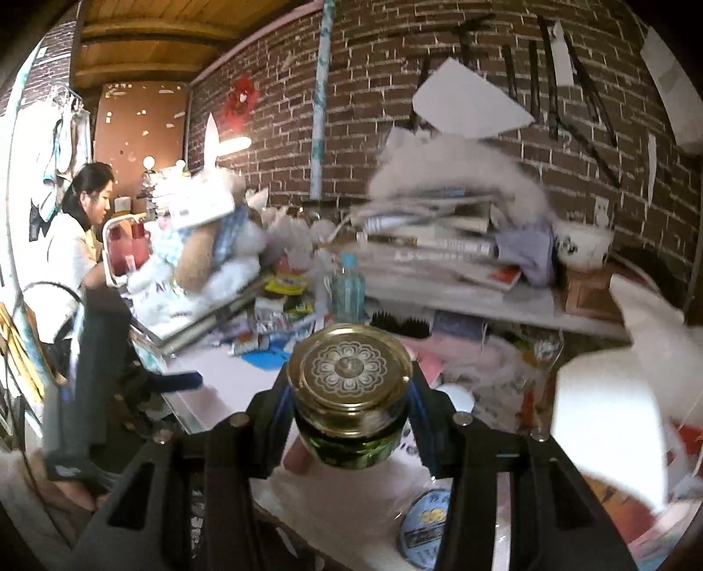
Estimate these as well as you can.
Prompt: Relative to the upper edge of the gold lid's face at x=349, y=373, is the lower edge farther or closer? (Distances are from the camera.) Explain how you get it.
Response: Normal (right, down, forward): [-0.03, -0.84, -0.55]
Result: Closer

